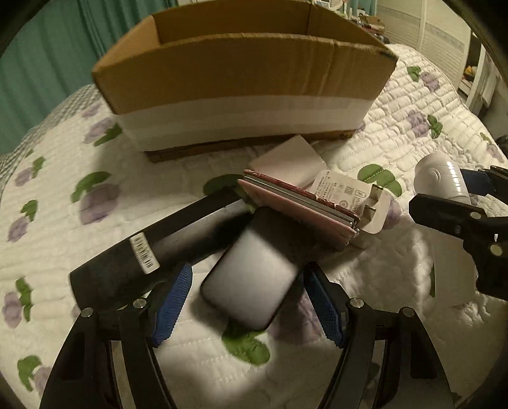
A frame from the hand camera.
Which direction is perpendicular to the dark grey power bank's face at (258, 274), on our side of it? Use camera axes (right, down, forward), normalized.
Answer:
x=0.08, y=-0.44, z=-0.89
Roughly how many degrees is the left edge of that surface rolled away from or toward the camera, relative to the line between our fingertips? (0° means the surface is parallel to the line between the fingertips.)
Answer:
2 degrees toward
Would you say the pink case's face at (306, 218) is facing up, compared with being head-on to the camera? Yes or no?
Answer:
no
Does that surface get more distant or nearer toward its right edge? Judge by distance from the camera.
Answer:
nearer
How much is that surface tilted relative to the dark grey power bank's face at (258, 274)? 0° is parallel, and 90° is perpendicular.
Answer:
78 degrees
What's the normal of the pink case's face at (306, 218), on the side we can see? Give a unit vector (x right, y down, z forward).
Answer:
x=-0.49, y=0.84, z=-0.23
